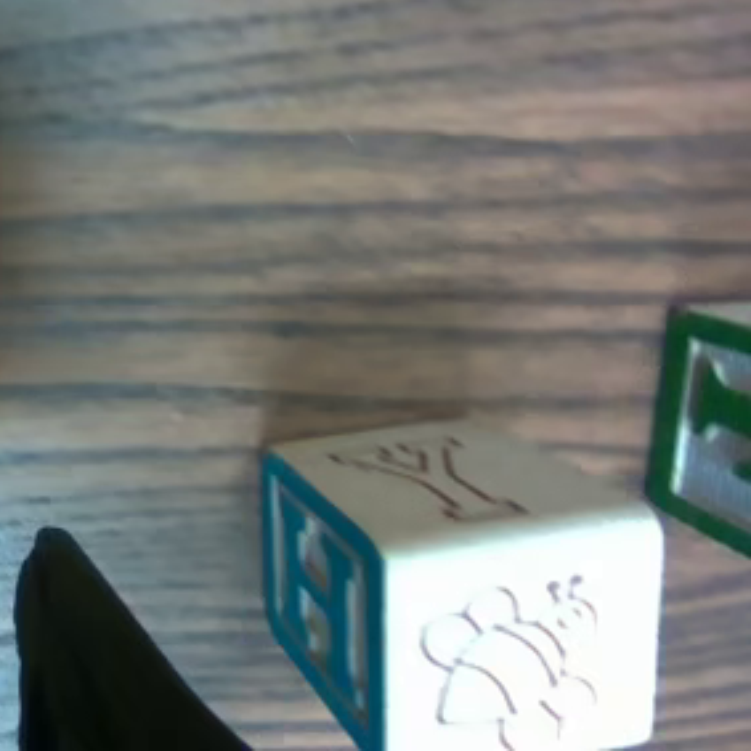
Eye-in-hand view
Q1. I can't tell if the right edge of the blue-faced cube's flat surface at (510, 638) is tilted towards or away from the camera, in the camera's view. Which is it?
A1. away

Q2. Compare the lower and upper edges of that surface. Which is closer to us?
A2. upper

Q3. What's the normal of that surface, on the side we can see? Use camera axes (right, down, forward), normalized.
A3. (0.50, 0.27, -0.82)

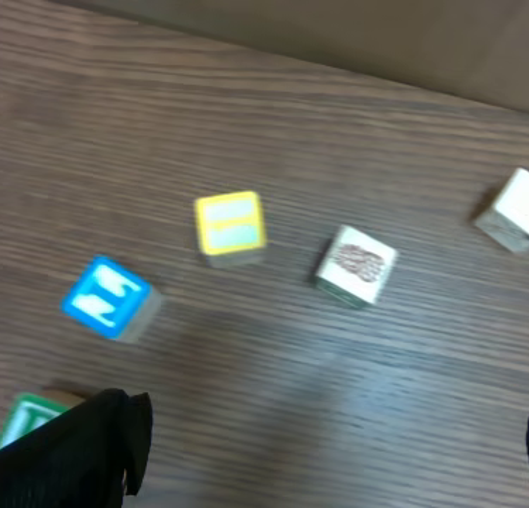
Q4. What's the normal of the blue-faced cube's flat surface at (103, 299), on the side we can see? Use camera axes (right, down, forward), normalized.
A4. (-0.01, -0.24, -0.97)

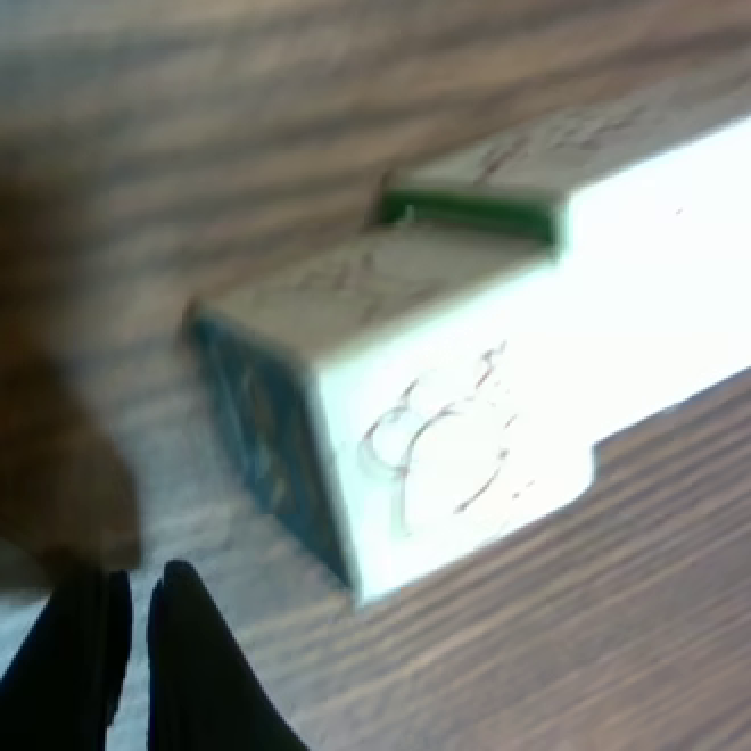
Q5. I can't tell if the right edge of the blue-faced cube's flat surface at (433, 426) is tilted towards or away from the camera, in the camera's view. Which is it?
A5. away

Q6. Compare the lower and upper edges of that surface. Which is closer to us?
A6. upper

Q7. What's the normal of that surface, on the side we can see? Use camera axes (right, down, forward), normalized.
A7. (0.56, 0.24, -0.79)

